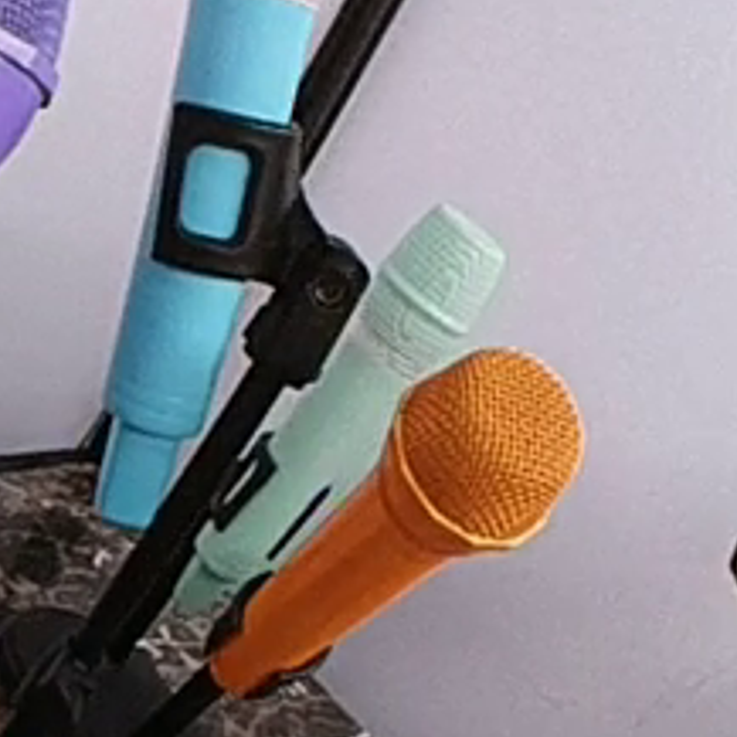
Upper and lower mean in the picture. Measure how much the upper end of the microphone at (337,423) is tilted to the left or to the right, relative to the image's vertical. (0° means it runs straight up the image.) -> Right by 37 degrees.
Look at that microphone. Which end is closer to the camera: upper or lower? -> Upper.
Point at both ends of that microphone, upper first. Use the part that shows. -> (479,225) and (189,615)
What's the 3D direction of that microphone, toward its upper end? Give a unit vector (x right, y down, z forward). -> x=0.58, y=-0.75, z=-0.31
